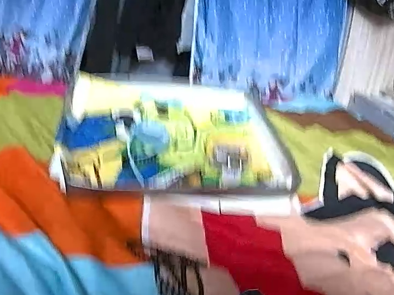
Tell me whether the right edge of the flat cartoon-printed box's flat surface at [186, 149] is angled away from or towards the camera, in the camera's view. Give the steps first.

Normal (right, down, forward): (0.25, -0.75, -0.61)
Result: Away.

